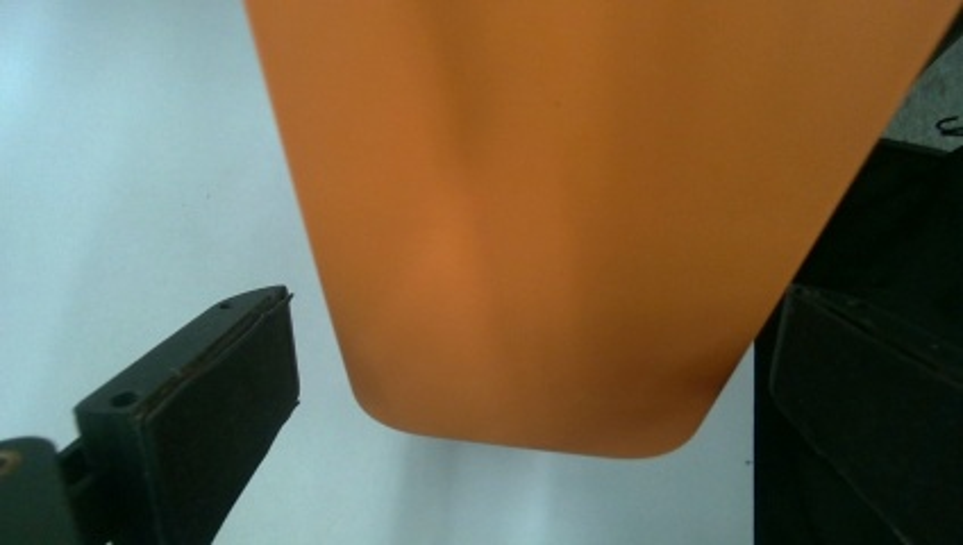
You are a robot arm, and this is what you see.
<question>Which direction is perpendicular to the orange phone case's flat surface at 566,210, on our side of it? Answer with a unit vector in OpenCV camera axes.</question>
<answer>(-0.12, 0.68, -0.73)</answer>
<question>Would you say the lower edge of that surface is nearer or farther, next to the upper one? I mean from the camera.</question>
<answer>farther</answer>
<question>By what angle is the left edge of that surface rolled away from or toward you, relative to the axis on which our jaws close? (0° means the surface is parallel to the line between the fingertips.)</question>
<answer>7 degrees away</answer>
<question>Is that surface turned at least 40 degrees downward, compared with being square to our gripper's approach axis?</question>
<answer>no</answer>
